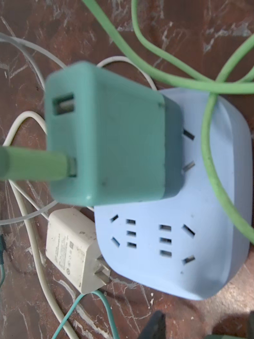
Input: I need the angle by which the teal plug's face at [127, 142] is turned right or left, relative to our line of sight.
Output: 39 degrees right
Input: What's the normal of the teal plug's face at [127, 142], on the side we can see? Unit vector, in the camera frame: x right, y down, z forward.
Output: [0.62, 0.00, -0.79]
